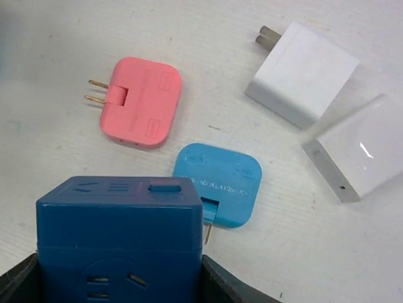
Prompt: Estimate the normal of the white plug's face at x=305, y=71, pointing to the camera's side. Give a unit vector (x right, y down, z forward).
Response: (0.06, -0.20, -0.98)

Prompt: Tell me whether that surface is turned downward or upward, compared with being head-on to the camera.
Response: upward

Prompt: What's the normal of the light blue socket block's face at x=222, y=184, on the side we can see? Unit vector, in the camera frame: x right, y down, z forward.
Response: (0.06, -0.19, -0.98)

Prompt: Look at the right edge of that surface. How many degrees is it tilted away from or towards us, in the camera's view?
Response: 7° away from us

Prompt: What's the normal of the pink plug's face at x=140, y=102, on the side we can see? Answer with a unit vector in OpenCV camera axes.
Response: (0.05, -0.20, -0.98)

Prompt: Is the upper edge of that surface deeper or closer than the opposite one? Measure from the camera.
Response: deeper

